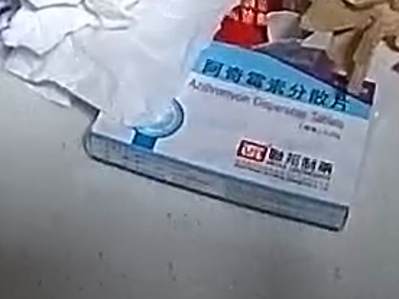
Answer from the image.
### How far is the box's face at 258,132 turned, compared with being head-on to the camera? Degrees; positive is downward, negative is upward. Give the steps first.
Normal (right, down, forward): [0.06, -0.50, -0.87]
Result: -31

